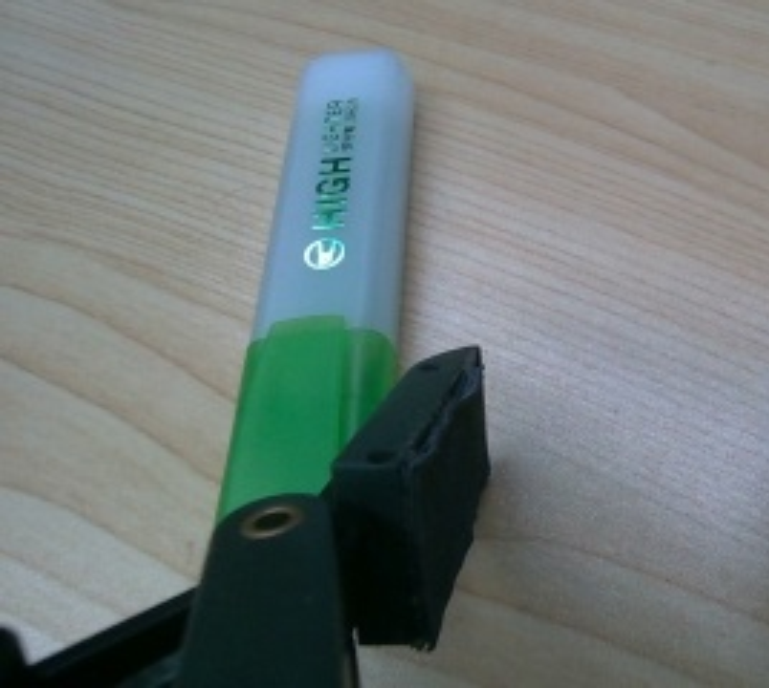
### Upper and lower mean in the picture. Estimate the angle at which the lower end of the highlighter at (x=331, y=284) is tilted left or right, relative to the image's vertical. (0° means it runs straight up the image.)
10° left.

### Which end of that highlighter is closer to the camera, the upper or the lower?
Lower.

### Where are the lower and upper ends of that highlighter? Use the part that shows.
(x=292, y=520) and (x=372, y=45)

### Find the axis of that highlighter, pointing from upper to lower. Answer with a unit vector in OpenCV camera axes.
(-0.08, 0.85, -0.53)

